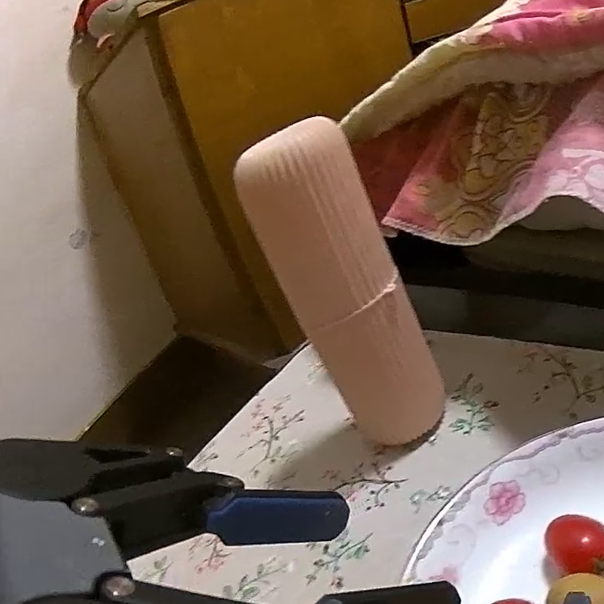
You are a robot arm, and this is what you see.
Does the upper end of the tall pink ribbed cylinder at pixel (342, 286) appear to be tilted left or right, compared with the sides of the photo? left
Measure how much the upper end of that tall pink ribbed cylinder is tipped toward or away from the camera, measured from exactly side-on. 24 degrees toward
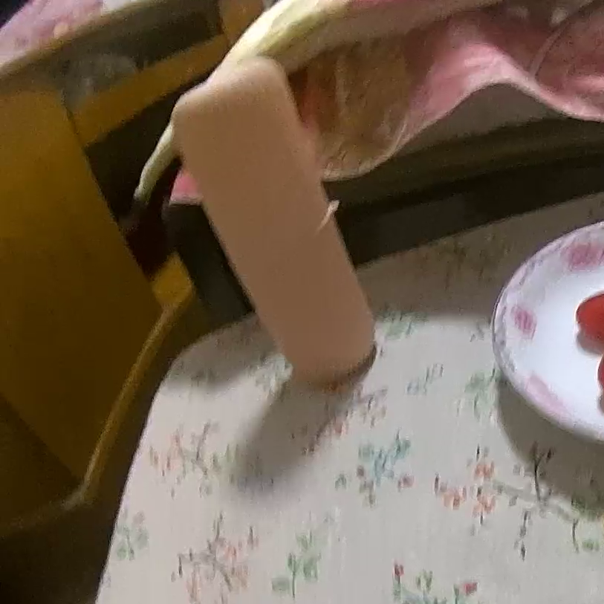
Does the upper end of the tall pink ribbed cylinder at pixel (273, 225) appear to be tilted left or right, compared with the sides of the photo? left
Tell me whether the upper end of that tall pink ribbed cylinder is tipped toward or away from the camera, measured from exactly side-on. toward
